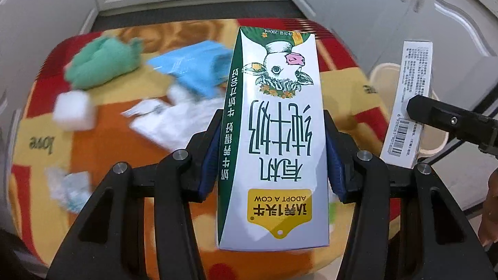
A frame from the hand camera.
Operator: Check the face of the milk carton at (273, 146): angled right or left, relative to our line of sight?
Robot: right
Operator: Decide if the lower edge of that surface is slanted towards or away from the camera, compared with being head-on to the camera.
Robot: towards
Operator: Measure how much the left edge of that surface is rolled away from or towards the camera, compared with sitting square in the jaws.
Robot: 10° towards
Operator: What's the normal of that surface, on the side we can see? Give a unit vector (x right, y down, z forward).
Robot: (0.09, -0.20, -0.98)
